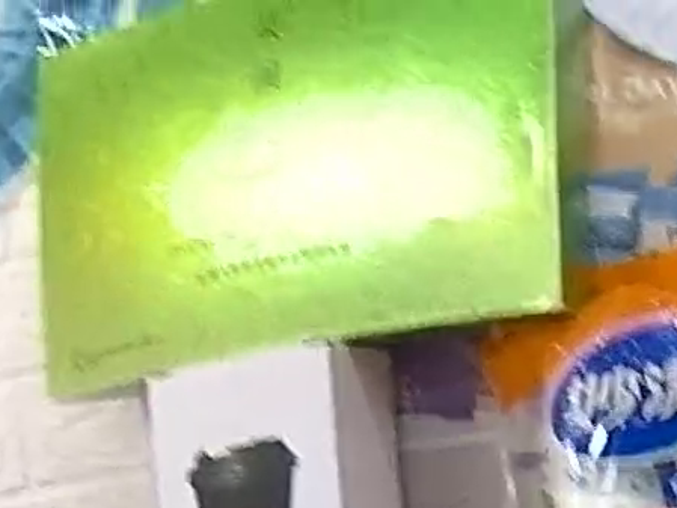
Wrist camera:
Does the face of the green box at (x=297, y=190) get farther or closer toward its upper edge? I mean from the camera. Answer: farther
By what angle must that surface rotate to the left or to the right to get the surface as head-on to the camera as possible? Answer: turn it 25 deg to the right
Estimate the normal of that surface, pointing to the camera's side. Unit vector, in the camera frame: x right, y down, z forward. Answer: x=-0.38, y=-0.14, z=-0.91
